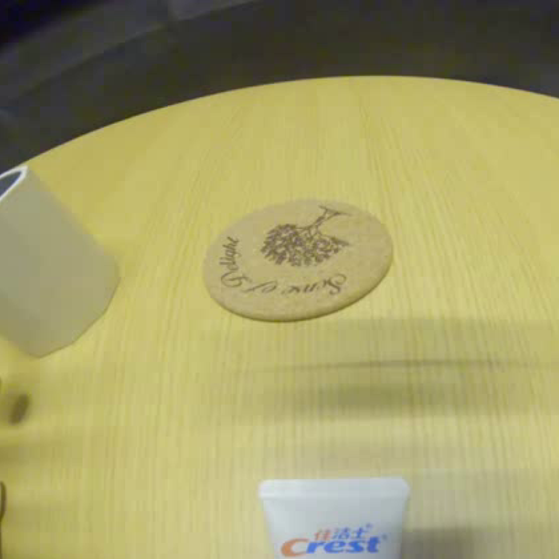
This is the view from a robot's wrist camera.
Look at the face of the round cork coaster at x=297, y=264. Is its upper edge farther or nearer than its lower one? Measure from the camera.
farther
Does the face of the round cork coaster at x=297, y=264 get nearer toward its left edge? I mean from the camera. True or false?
false
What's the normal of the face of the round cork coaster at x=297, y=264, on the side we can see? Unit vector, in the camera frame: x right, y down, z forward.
x=-0.21, y=-0.64, z=-0.74
